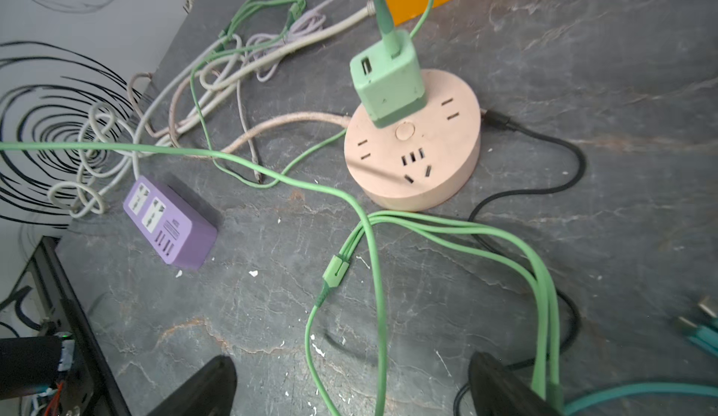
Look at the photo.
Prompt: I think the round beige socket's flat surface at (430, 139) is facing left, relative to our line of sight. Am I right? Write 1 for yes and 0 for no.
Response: 1

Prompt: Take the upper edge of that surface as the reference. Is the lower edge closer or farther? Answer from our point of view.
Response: Closer

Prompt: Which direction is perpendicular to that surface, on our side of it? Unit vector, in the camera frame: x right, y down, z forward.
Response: [-0.40, -0.34, -0.85]

